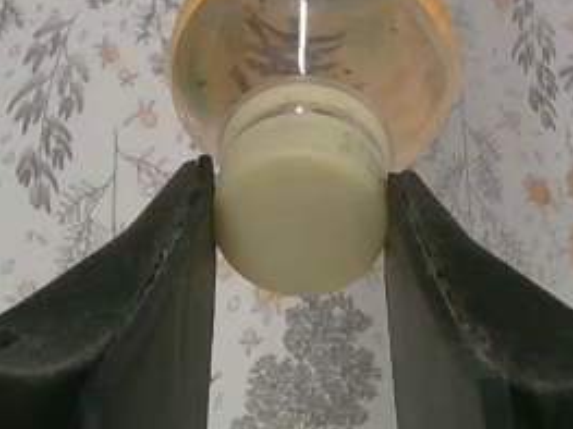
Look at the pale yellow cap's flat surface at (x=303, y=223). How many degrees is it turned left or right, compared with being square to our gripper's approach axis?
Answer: 1° right
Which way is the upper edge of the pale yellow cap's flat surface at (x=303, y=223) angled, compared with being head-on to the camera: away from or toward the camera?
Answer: toward
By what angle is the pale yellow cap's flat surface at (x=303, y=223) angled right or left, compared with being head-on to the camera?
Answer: 0°
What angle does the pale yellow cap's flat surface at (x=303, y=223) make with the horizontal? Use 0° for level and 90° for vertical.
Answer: 49°
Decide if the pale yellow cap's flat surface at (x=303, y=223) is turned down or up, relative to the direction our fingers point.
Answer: up
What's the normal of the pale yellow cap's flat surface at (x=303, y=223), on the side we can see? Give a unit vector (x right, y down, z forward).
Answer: (-0.01, 0.50, -0.87)
